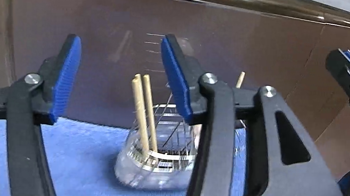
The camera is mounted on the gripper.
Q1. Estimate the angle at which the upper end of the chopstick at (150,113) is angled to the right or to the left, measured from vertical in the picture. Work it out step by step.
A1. Ends: upper (145,74); lower (154,152)
Result: 7° left.

